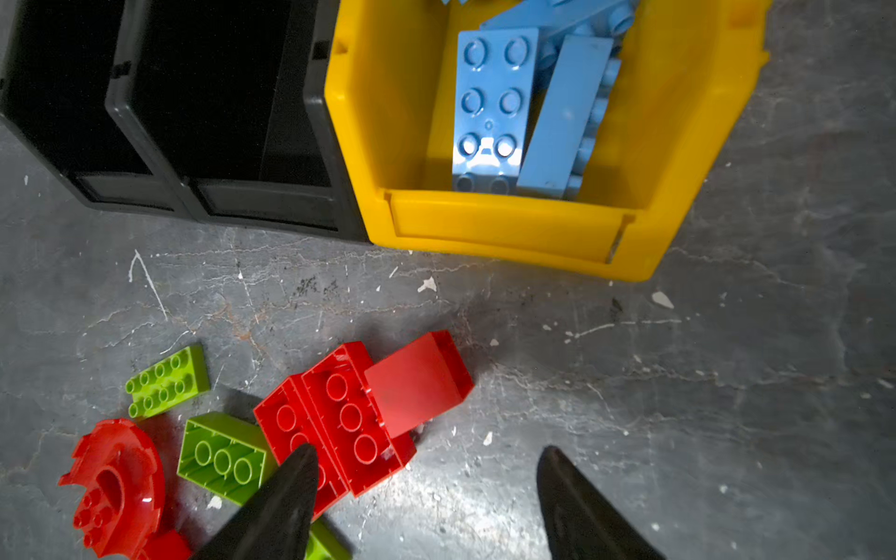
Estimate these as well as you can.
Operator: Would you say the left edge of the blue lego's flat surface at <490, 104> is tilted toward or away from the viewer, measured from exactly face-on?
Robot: Away from the viewer
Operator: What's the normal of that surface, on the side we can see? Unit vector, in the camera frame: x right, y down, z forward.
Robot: [-0.30, 0.40, -0.87]
